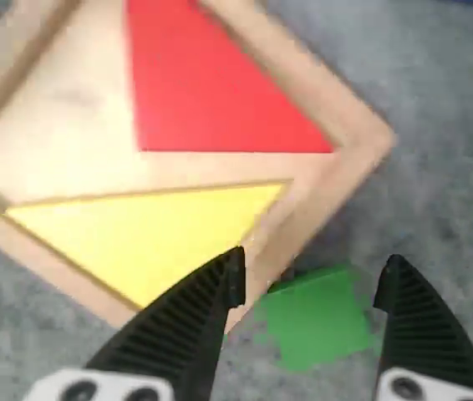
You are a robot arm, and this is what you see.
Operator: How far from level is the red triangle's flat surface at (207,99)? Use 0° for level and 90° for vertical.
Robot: 1°
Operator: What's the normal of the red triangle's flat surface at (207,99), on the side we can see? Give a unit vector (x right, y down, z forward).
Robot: (-0.02, 0.16, -0.99)
